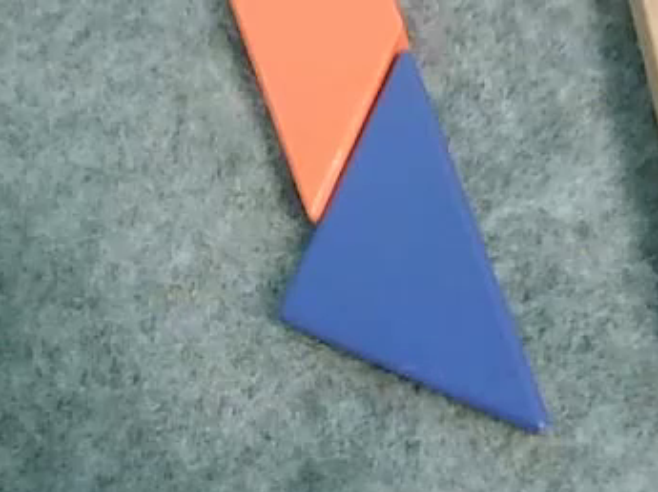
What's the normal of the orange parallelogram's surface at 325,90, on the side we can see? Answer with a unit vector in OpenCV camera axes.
x=-0.34, y=-0.32, z=-0.88
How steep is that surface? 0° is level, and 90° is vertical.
3 deg
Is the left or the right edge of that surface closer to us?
right
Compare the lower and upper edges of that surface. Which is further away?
upper
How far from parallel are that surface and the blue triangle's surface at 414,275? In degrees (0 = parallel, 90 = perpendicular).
1 deg
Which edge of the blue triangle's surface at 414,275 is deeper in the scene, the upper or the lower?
upper
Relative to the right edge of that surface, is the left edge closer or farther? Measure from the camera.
farther
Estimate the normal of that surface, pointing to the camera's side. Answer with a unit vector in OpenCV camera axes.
x=-0.32, y=-0.34, z=-0.88
